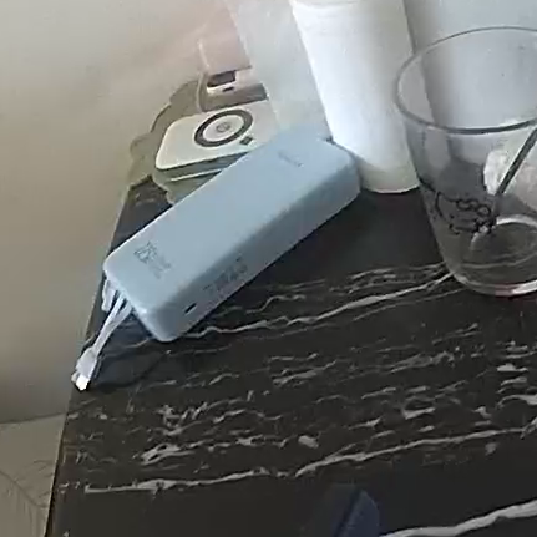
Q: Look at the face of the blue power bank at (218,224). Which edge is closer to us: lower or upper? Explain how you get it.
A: Normal (right, down, forward): [-0.29, -0.68, -0.67]
Result: lower
